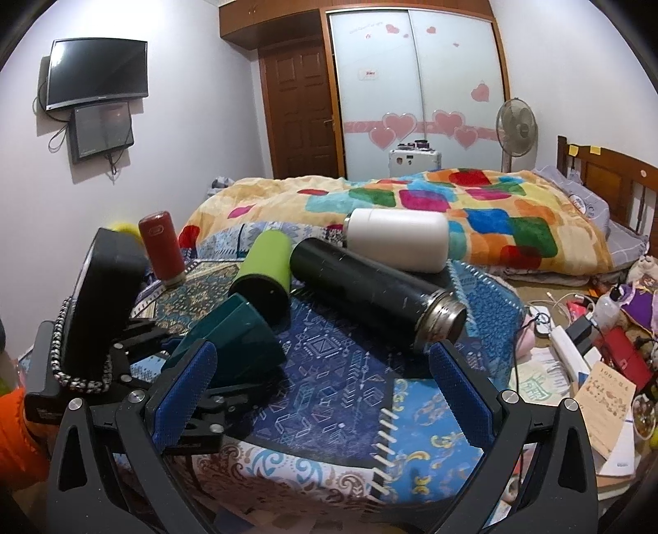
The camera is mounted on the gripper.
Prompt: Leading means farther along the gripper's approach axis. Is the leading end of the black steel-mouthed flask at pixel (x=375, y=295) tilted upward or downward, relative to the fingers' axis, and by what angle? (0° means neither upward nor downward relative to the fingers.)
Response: Up by 11°

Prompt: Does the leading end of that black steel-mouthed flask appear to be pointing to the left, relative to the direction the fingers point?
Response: Yes

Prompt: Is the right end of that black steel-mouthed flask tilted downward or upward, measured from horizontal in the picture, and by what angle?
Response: Down by 29°

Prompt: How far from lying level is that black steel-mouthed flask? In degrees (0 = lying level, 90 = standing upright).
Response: 2°

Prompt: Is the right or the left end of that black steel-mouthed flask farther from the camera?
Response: Left

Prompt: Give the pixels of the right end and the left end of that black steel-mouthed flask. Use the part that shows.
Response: (x=456, y=340) and (x=293, y=250)

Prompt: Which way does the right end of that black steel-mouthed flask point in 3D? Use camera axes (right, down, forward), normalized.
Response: [0.62, 0.33, -0.71]

